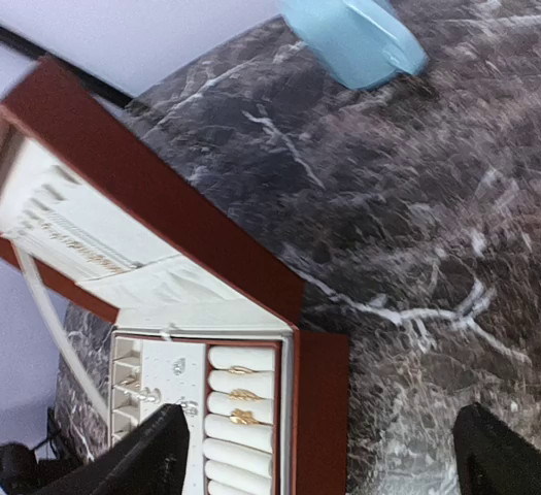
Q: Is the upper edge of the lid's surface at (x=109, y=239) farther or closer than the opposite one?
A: closer
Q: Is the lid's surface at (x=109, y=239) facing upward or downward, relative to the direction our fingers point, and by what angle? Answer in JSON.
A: {"direction": "down", "degrees": 32}
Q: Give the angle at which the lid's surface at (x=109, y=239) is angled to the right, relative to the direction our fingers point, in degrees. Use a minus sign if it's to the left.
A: -11
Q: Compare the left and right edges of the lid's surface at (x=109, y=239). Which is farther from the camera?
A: the left edge
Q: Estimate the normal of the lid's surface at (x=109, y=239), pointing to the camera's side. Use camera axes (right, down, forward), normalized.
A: (-0.24, 0.83, -0.50)
